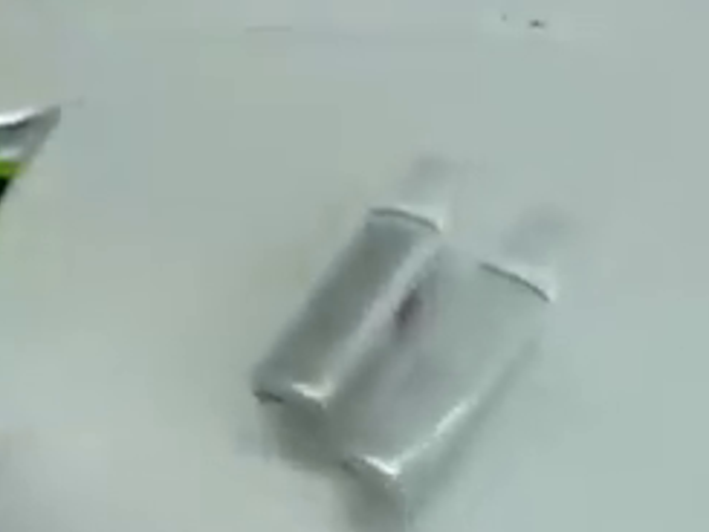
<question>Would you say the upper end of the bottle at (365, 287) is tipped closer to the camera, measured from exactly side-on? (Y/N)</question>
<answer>N</answer>
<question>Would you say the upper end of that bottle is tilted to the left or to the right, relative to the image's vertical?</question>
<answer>right</answer>
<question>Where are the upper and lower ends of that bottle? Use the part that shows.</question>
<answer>(452, 166) and (276, 408)</answer>
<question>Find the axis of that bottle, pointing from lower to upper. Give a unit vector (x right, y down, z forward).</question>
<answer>x=0.51, y=-0.67, z=0.55</answer>
